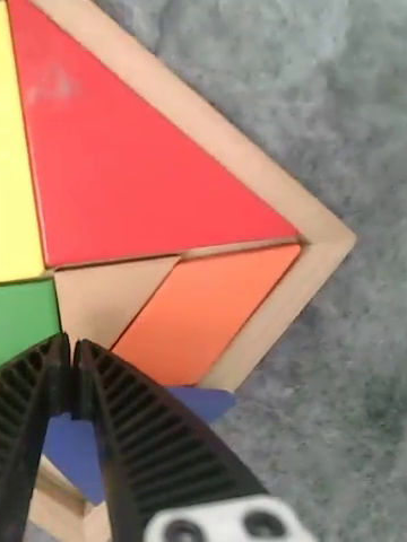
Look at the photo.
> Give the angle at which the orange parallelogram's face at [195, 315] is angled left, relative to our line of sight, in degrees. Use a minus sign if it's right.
-13
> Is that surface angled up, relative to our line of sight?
no
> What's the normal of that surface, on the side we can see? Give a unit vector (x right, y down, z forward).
x=0.24, y=0.17, z=-0.96
